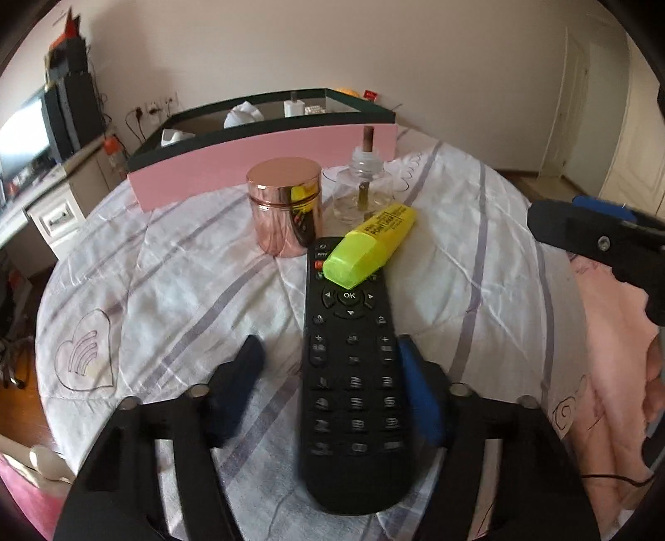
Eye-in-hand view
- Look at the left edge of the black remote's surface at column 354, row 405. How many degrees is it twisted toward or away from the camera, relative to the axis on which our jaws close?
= 1 deg away.
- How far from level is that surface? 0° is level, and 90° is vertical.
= 4 deg.
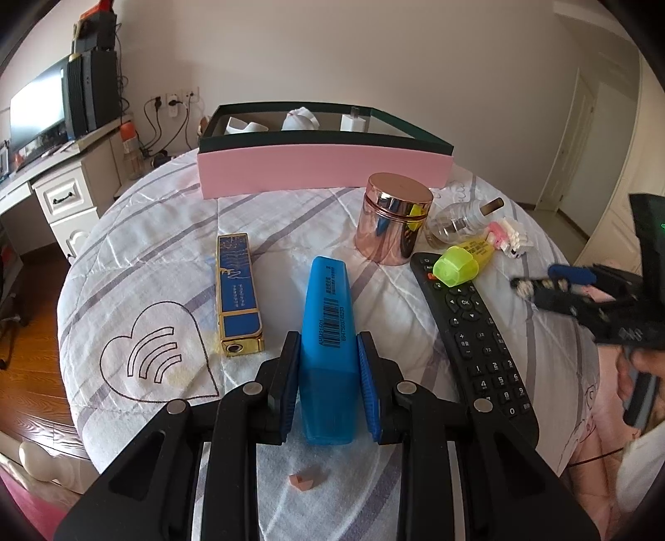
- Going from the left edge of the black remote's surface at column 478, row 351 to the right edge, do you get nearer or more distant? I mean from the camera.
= More distant.
